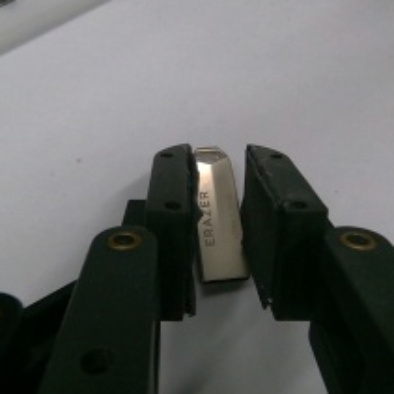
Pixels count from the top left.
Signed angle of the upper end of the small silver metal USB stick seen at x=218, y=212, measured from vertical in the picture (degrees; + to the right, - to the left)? -4
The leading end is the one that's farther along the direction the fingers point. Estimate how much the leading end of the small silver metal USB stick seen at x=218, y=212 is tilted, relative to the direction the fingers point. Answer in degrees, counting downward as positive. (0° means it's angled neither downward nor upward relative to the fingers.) -47
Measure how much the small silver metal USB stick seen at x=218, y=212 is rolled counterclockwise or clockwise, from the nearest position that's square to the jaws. 3 degrees CCW
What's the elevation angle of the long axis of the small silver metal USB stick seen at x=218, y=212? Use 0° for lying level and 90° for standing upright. 2 degrees
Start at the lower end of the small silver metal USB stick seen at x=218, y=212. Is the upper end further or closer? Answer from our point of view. Further
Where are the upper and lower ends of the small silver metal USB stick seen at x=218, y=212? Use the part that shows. x=213, y=146 and x=224, y=280
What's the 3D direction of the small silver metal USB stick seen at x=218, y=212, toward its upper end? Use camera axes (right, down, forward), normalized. (-0.05, -0.92, 0.39)
